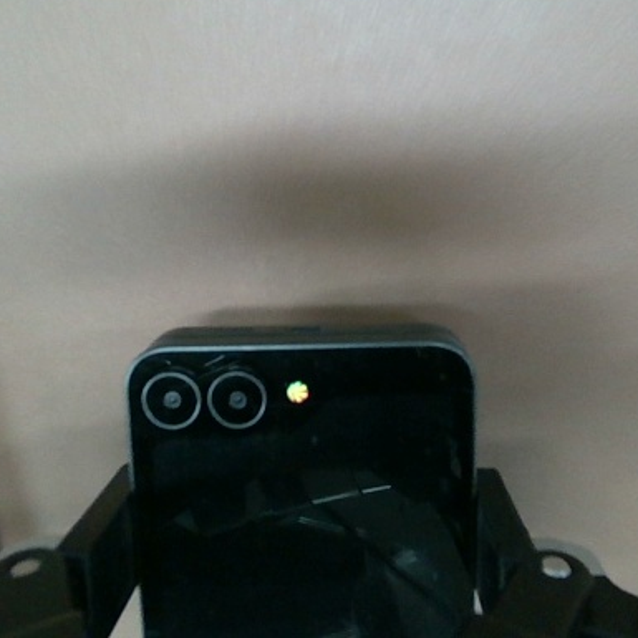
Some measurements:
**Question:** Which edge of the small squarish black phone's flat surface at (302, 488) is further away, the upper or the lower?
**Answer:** Lower

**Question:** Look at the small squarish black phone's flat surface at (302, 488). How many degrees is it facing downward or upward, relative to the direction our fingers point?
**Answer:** 0°

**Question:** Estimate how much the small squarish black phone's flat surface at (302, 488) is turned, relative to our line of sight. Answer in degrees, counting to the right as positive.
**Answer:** -3

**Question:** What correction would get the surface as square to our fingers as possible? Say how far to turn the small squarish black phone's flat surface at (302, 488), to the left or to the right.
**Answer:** Turn it left by 2°

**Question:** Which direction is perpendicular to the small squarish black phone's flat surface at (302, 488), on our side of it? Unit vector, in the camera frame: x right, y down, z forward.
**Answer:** (-0.02, 0.20, -0.98)

